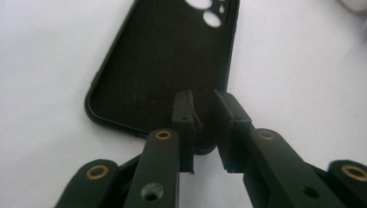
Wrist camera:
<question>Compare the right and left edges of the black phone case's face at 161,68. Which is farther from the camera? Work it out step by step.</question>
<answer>Normal (right, down, forward): x=0.34, y=-0.34, z=-0.88
Result: Right</answer>
